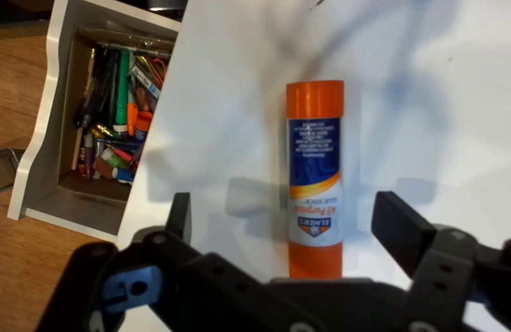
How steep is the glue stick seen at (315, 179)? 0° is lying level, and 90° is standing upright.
2°
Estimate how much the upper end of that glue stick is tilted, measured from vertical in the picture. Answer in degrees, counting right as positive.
-1
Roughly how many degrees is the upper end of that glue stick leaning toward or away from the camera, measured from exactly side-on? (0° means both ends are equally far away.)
Toward the camera by 12°
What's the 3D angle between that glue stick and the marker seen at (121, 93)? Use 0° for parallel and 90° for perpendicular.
9°
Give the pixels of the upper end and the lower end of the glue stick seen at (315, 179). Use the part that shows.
(314, 81) and (317, 279)
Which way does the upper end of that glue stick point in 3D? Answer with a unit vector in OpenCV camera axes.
[-0.04, -0.99, -0.16]
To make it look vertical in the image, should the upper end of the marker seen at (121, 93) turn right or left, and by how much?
Turn it left by 2°
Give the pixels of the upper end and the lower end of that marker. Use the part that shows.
(123, 50) and (120, 134)
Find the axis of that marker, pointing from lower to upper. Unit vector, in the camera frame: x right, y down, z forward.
[0.12, -0.97, -0.19]
